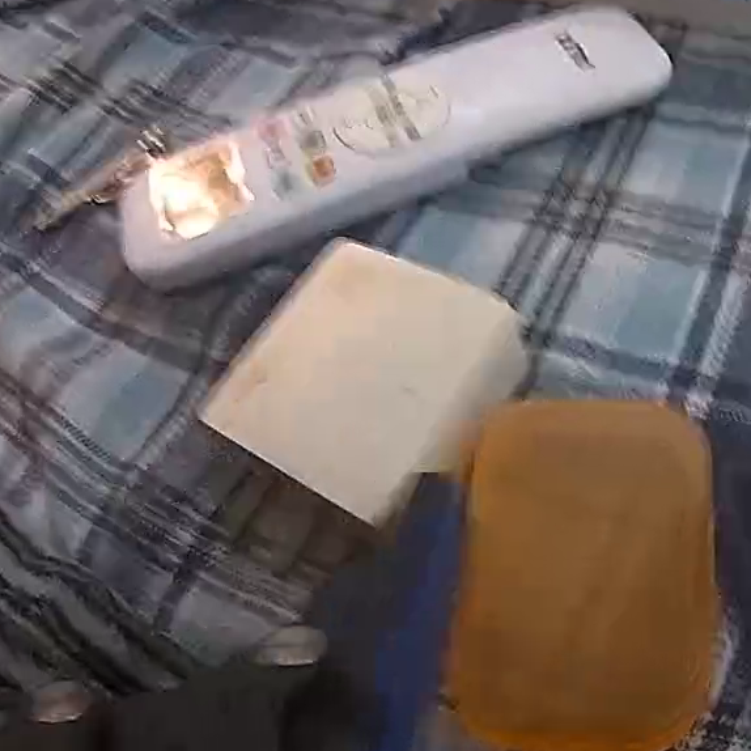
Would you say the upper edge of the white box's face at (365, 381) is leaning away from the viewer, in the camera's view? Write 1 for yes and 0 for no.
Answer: 1
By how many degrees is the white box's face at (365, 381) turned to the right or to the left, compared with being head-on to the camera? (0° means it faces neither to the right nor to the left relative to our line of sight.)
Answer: 19° left.
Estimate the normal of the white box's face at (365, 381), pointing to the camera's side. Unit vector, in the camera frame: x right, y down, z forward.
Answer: [-0.28, -0.49, -0.82]
